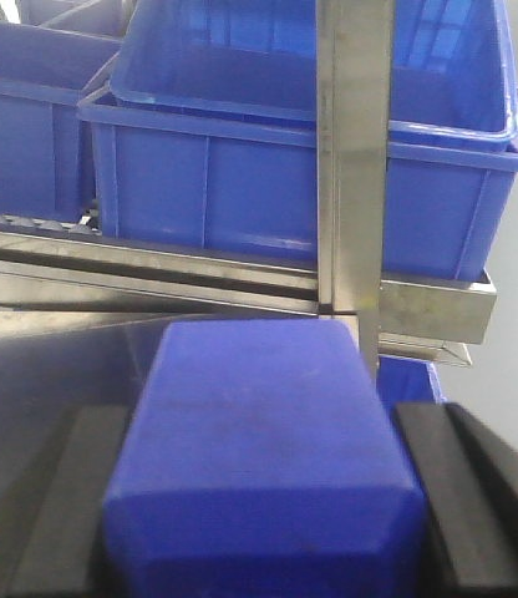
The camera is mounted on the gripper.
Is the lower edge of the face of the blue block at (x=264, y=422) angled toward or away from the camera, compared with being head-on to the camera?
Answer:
Toward.
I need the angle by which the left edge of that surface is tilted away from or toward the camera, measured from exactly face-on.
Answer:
Away by 3 degrees.
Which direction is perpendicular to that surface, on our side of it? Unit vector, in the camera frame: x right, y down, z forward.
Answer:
x=-0.04, y=-0.92, z=-0.39
